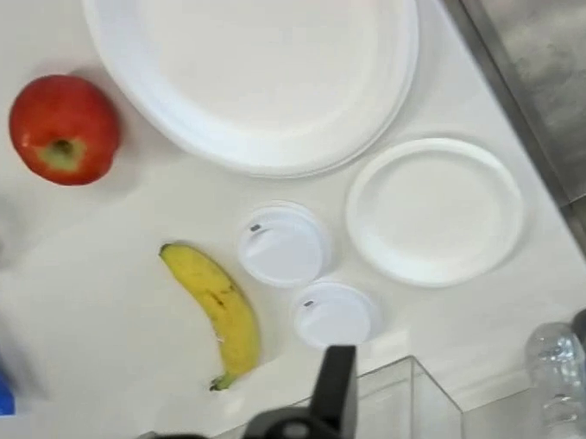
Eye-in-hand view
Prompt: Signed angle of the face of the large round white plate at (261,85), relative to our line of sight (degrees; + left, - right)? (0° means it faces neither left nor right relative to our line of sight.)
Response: 13

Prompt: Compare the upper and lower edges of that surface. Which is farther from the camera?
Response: The lower edge.

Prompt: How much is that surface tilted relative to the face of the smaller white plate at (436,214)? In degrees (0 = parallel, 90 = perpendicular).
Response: 1 degree.

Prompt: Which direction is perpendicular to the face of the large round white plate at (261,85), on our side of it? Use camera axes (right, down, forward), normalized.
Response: (-0.16, 0.54, -0.83)

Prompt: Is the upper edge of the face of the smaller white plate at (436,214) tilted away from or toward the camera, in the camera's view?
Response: Toward.

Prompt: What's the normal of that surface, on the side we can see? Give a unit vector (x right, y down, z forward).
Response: (-0.17, 0.55, -0.82)

